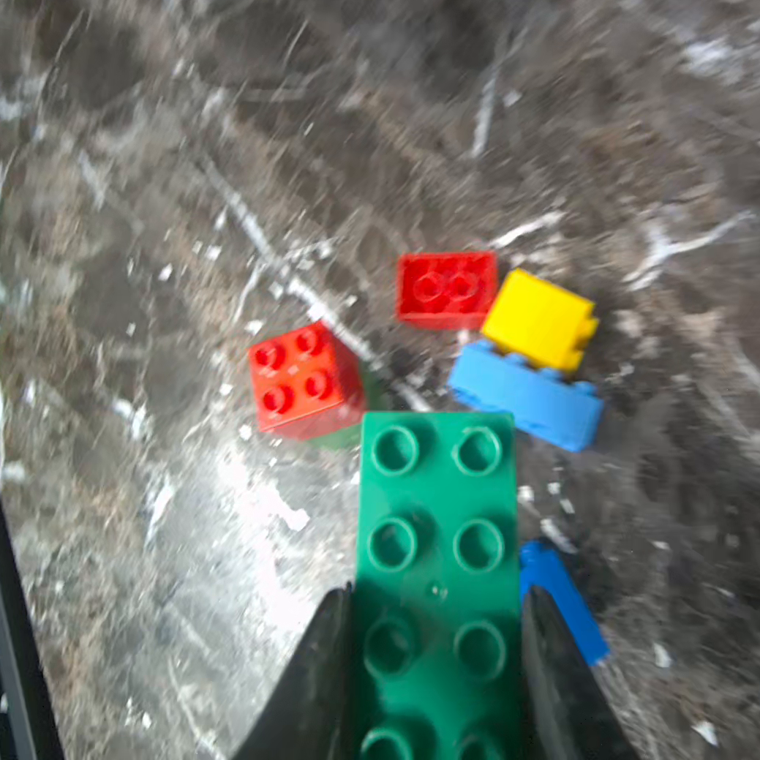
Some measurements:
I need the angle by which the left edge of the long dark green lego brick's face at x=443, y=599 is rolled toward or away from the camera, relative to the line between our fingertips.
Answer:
0°.
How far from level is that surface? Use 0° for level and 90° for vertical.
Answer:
8°.
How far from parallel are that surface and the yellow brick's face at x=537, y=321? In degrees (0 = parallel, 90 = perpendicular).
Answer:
8°.
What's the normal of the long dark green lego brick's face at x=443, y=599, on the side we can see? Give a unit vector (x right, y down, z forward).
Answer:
[-0.10, -0.25, -0.96]
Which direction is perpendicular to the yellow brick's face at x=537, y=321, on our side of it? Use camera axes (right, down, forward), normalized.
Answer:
[-0.24, -0.21, -0.95]
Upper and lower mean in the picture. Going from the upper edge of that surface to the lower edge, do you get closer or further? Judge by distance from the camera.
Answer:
Closer.
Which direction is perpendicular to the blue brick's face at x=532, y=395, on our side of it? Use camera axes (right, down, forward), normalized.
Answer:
[-0.26, -0.20, -0.95]
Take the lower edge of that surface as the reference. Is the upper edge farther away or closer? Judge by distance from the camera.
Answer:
Farther away.
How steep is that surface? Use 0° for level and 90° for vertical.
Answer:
2°.
